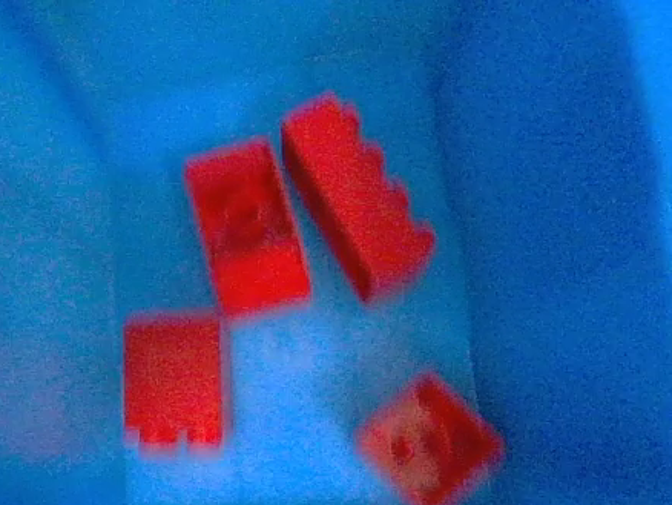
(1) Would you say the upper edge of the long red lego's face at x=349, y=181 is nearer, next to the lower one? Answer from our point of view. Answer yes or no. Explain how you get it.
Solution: Normal (right, down, forward): (0.06, -0.35, -0.94)
Result: no
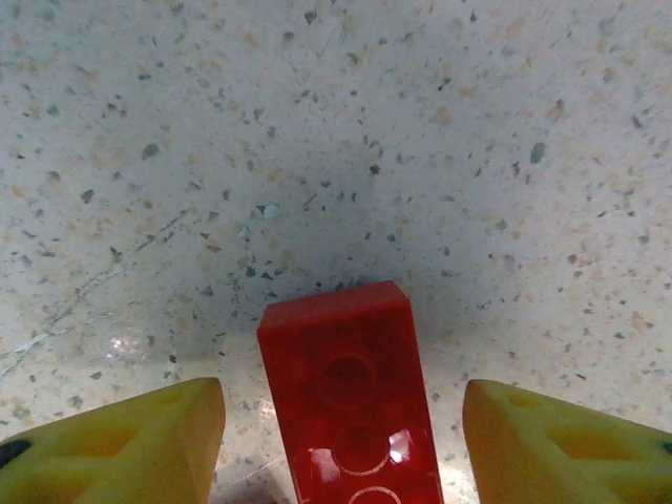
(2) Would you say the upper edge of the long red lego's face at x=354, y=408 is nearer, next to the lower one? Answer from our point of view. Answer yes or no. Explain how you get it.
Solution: Normal (right, down, forward): (0.05, 0.14, -0.99)
Result: yes
